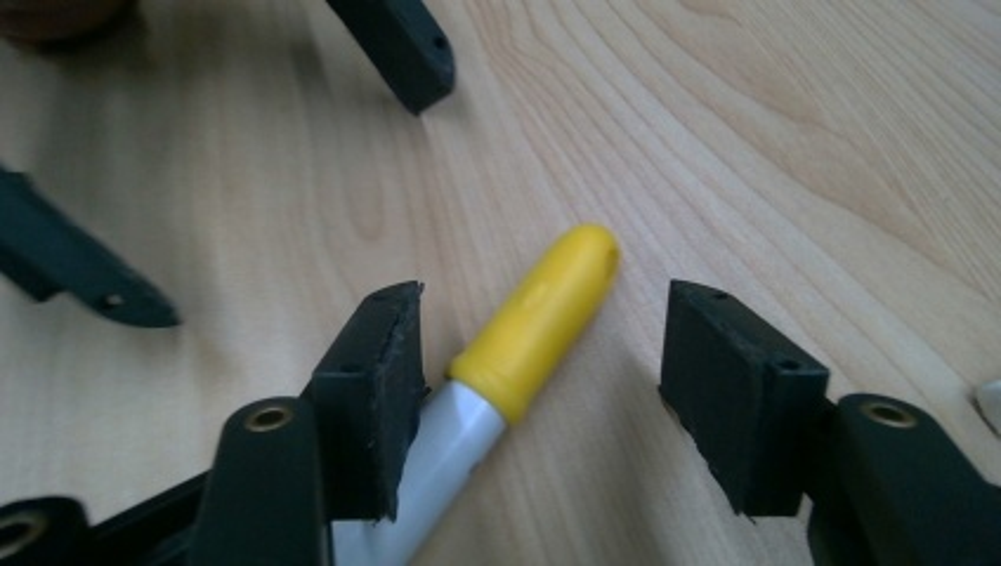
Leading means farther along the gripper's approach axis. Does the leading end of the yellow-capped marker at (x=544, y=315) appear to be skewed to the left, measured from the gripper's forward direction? No
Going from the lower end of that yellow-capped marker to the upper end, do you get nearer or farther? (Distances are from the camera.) Farther
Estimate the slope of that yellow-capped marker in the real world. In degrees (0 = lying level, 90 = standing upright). 1 degree
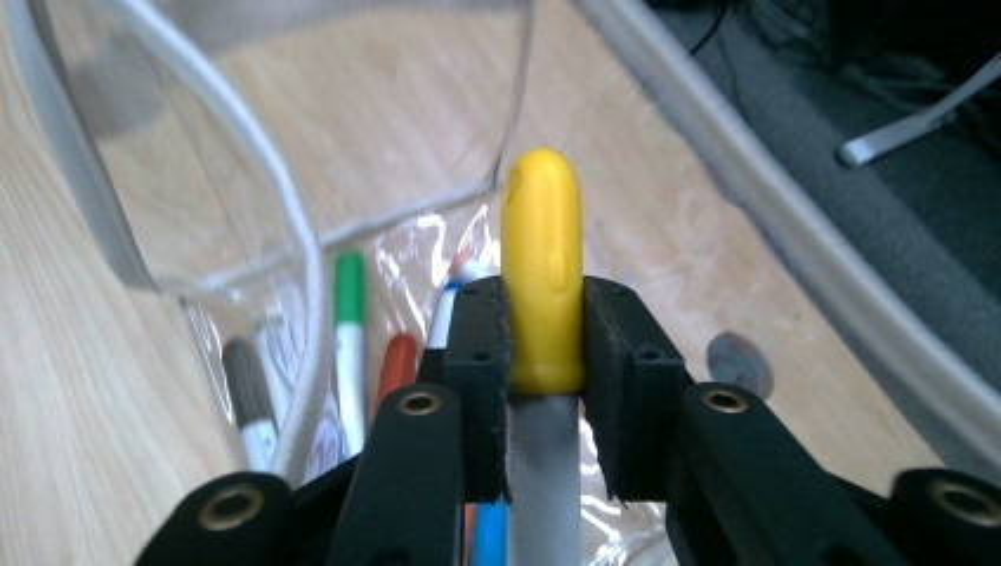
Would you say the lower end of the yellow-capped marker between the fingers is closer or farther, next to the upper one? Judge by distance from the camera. Closer
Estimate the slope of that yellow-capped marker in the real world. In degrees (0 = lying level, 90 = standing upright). 10 degrees
